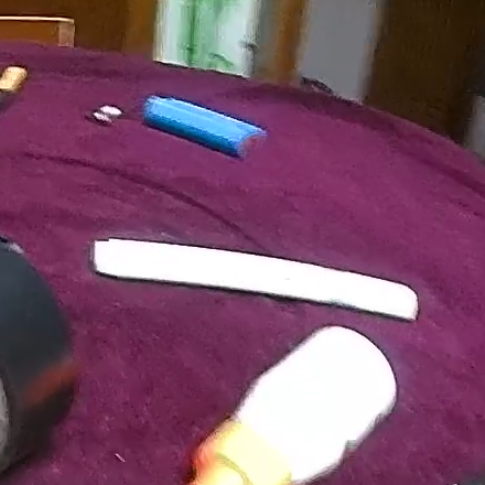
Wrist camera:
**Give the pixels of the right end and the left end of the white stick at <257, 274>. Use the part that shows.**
<418, 309> and <93, 254>

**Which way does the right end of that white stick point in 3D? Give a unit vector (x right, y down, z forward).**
(0.93, 0.12, 0.34)

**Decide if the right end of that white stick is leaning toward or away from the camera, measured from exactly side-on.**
away

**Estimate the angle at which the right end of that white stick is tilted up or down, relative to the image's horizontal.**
down by 10 degrees

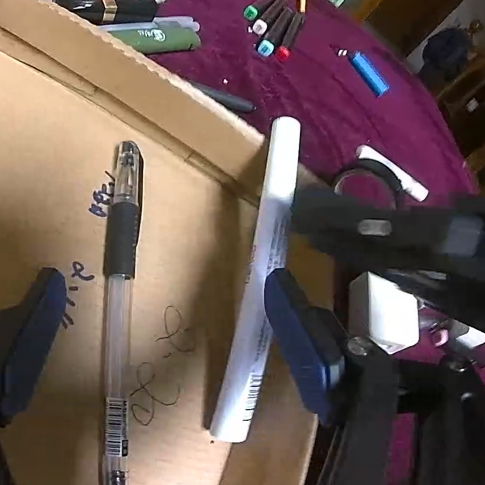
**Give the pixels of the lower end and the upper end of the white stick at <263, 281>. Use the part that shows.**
<224, 441> and <285, 117>

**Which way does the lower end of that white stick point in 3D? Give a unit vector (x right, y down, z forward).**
(-0.18, 0.95, -0.27)

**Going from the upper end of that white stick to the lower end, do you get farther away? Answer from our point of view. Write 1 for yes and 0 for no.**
0

